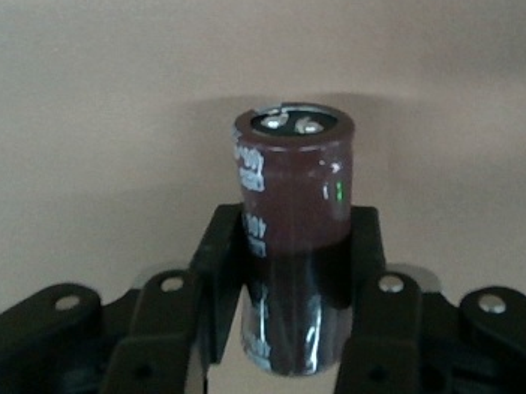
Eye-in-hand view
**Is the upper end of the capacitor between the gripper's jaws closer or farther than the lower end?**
closer

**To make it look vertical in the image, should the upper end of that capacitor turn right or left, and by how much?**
turn it 2 deg right

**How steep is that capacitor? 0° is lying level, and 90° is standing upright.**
1 deg

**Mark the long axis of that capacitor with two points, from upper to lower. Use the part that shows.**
(x=290, y=103) and (x=297, y=374)

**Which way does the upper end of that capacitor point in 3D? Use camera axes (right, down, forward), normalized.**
x=-0.05, y=-0.90, z=-0.44

